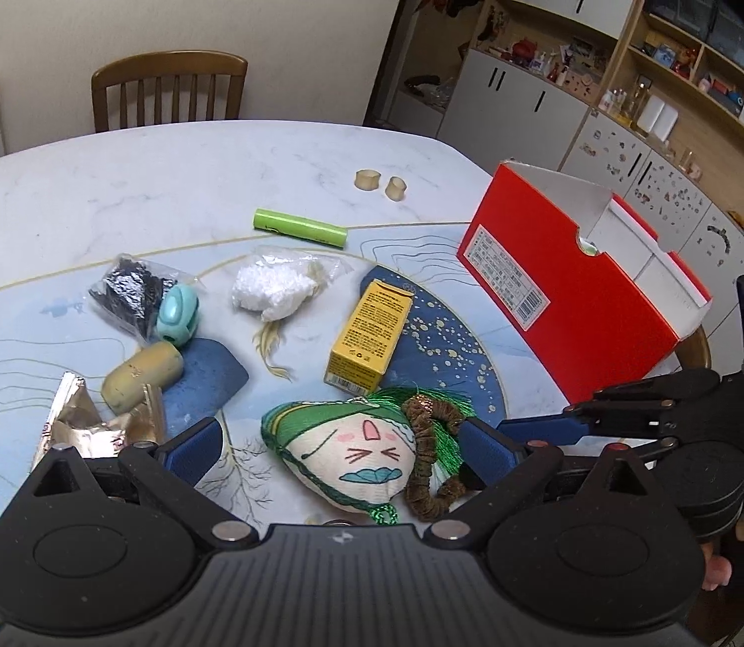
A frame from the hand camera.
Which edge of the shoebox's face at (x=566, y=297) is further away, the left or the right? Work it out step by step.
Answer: Normal (right, down, forward): (-0.84, 0.17, -0.51)
Result: left
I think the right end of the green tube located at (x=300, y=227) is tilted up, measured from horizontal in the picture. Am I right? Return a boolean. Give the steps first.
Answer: Ends: right (x=346, y=239); left (x=254, y=217)
Result: false
